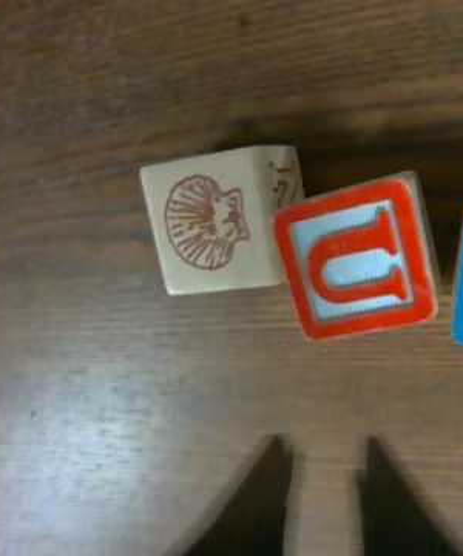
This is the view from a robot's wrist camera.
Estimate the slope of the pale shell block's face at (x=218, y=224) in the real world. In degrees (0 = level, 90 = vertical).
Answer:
3°.
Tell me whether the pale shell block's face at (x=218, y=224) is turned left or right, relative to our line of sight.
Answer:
Left.
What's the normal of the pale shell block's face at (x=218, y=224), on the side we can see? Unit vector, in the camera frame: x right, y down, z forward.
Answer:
[-0.39, 0.20, -0.90]
